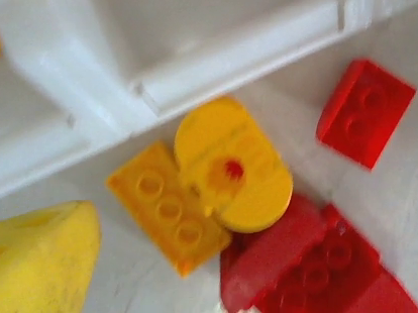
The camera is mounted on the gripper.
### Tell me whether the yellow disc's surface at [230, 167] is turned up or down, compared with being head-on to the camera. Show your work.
Normal (right, down, forward): (-0.06, 0.26, -0.96)
Result: Down.

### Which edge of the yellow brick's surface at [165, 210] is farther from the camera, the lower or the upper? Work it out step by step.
Normal (right, down, forward): (-0.13, 0.25, -0.96)
Result: The lower edge.

